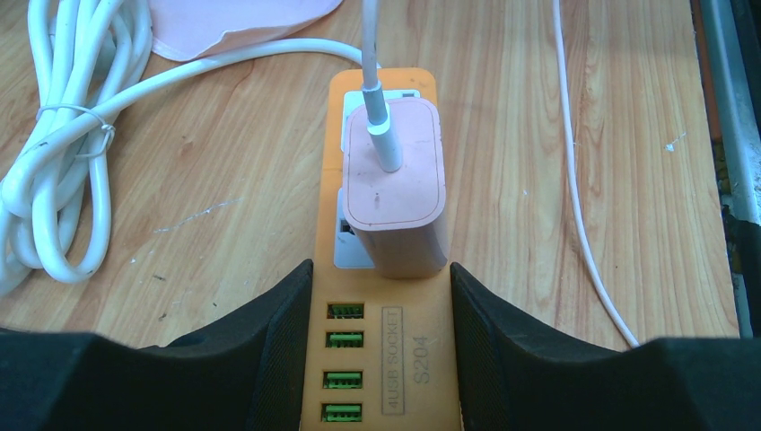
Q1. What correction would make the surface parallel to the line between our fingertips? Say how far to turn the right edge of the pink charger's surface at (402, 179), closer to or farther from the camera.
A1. turn it farther from the camera by 7°

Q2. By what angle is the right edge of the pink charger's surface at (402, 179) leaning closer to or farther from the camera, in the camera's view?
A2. closer by 6°

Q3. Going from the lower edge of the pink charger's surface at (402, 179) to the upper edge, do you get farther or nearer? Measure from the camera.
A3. farther

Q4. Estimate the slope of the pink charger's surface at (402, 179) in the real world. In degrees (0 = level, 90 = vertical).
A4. 5°

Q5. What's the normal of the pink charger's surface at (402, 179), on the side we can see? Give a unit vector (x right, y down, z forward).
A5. (-0.15, -0.38, -0.91)

